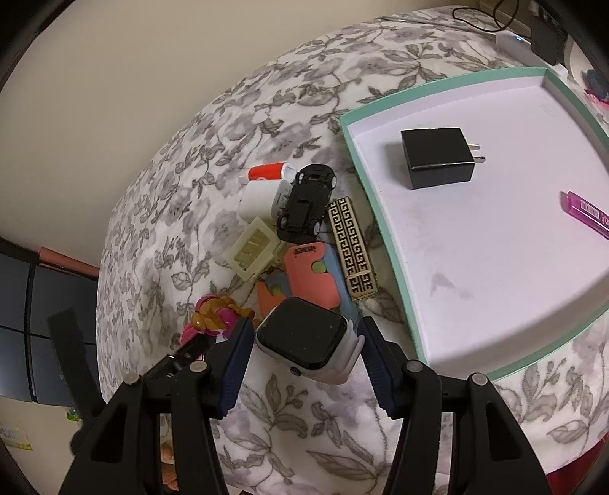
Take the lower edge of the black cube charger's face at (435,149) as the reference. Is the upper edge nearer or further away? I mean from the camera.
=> further away
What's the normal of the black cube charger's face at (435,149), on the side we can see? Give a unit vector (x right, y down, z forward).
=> [-0.39, -0.28, -0.87]
